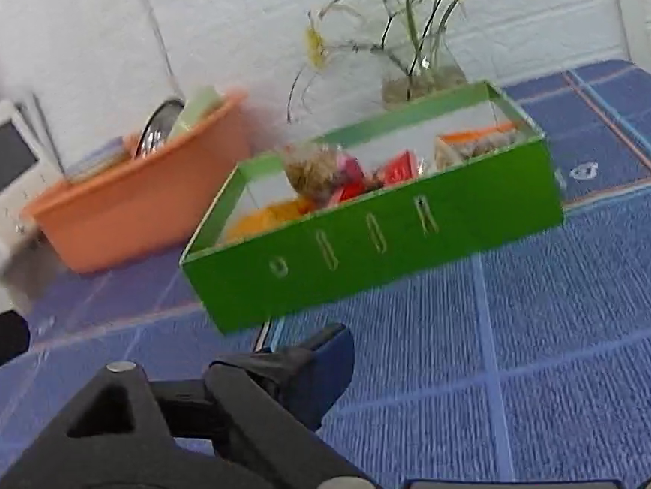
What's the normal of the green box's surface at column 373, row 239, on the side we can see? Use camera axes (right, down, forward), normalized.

(-0.08, 0.49, -0.87)

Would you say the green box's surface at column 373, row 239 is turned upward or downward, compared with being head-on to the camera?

downward

